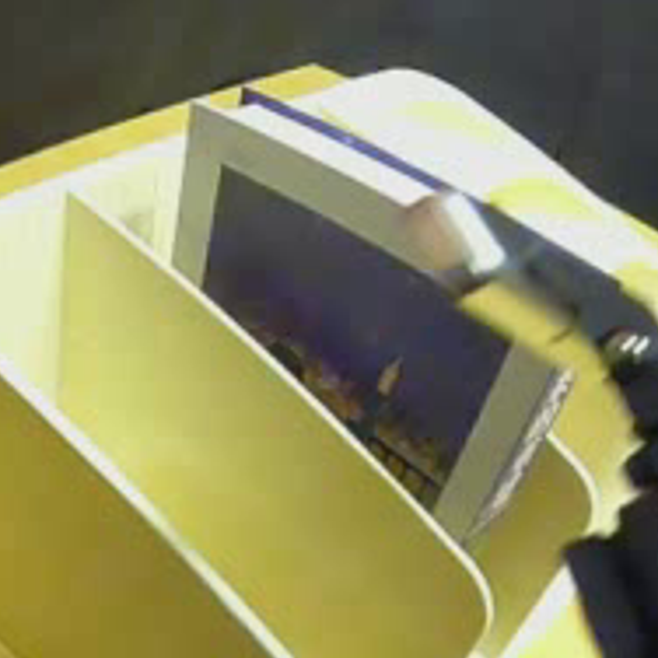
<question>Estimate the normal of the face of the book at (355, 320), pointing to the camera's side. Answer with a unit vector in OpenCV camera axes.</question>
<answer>x=-0.65, y=0.30, z=-0.70</answer>
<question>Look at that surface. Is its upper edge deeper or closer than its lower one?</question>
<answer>closer</answer>
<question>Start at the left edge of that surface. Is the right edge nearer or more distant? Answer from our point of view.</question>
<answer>nearer</answer>
